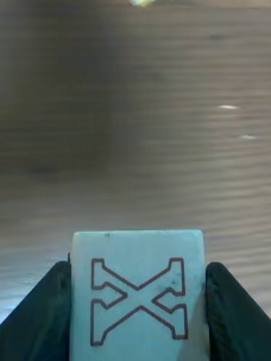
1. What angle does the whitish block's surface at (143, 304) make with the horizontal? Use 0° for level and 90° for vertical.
17°
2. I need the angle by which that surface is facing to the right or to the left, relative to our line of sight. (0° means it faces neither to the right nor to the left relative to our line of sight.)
To the right by 5°
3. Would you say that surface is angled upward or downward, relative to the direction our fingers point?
Upward
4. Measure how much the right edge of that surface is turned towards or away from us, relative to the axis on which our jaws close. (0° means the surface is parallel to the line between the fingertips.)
Away from us by 4°
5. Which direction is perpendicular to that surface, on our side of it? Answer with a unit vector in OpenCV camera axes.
[0.07, -0.23, -0.97]
